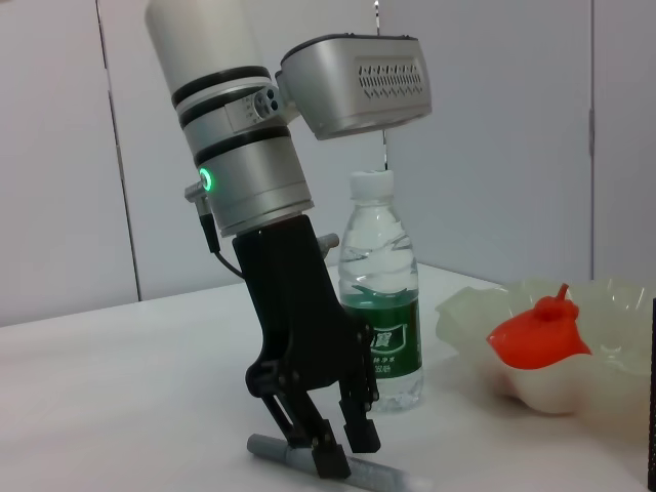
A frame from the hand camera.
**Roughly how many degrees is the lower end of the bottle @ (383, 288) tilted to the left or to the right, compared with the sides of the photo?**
10° to the right

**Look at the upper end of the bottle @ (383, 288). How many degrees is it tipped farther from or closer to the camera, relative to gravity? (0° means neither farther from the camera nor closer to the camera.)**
7° farther from the camera

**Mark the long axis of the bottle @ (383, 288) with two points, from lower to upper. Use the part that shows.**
(405, 409) and (362, 171)

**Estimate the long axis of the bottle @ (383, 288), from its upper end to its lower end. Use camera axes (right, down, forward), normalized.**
x=0.18, y=0.98, z=0.05

